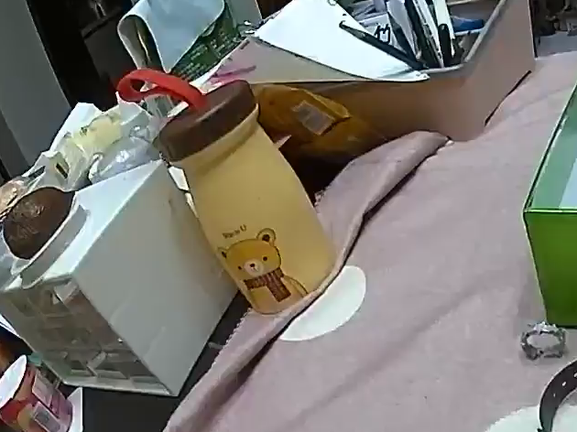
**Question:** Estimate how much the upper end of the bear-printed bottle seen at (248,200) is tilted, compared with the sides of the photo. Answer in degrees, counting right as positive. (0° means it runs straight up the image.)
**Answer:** -29

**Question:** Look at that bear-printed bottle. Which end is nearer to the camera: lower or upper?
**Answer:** The upper end

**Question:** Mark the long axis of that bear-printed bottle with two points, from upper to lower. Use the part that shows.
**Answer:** (197,101) and (306,299)

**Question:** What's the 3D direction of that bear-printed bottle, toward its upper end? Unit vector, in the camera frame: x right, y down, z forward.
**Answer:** (-0.47, -0.80, -0.36)

